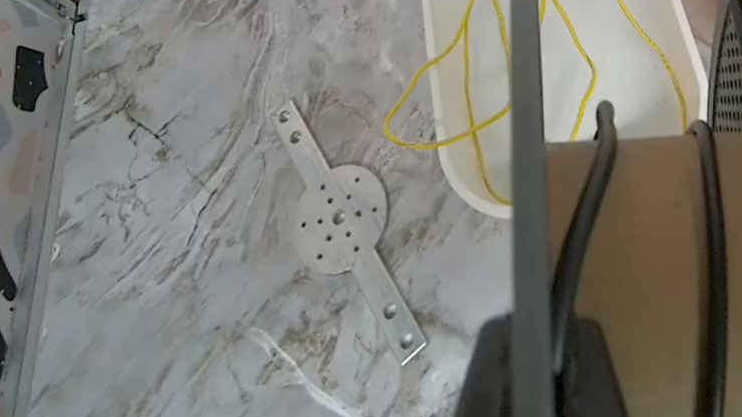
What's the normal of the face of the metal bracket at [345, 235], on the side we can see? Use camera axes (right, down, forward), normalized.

x=-0.39, y=-0.27, z=-0.88

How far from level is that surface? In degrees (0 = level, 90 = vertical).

0 degrees.

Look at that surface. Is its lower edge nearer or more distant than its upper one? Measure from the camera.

Nearer.

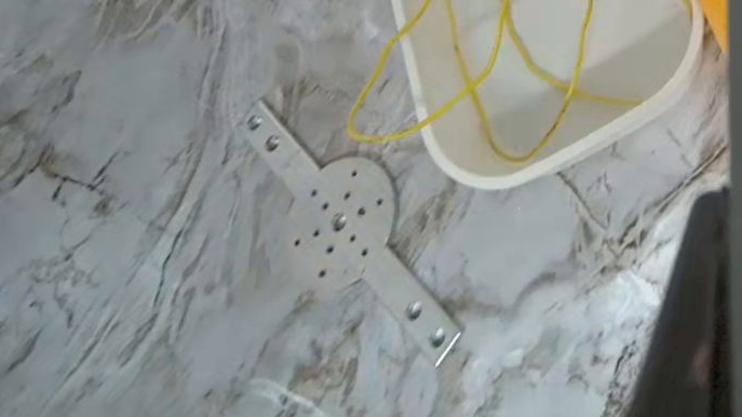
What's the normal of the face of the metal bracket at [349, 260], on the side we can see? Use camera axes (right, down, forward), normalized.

x=-0.49, y=-0.08, z=-0.87

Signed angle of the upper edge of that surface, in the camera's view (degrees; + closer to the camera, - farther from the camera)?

-2

